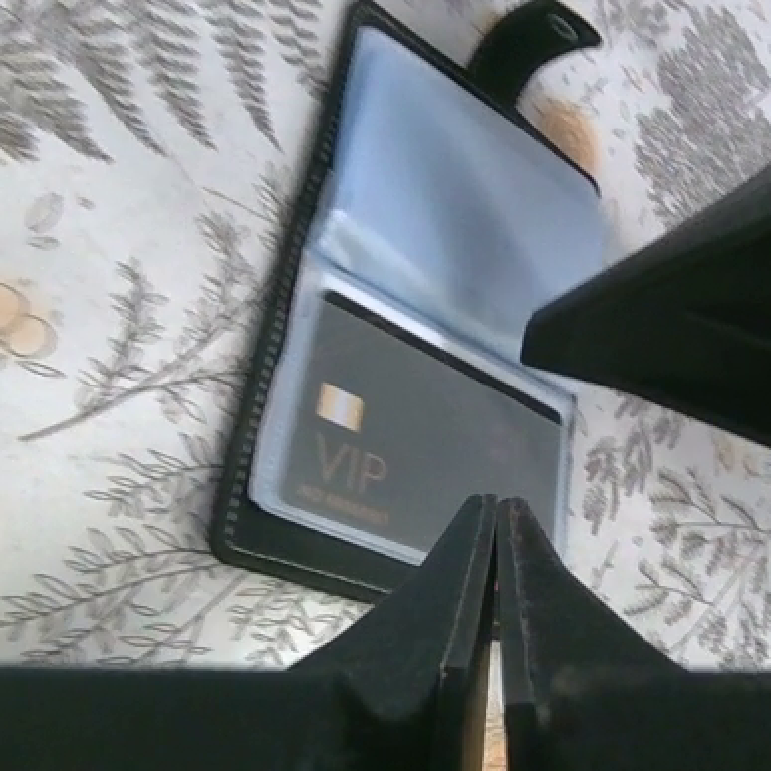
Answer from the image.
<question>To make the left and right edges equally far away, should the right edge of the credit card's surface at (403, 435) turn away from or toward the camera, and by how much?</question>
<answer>turn it toward the camera by 38 degrees</answer>
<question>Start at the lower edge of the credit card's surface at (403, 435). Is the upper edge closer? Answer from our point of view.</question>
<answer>no</answer>
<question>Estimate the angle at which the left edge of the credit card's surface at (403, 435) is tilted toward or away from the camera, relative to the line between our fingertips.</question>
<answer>toward by 45 degrees</answer>
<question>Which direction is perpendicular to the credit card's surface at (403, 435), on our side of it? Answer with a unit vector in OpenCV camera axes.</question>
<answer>[0.60, -0.19, -0.78]</answer>
